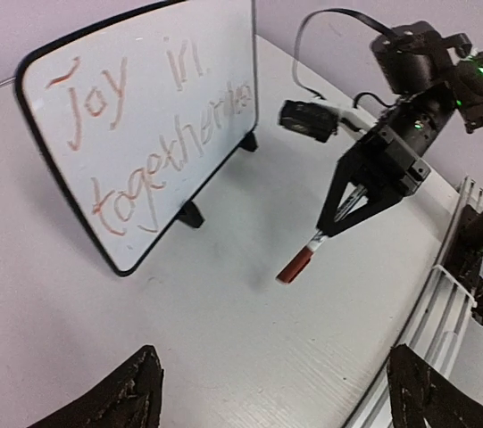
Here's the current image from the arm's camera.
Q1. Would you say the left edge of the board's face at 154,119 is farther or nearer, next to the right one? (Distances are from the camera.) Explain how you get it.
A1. Normal (right, down, forward): x=0.88, y=0.31, z=-0.37
Result: nearer

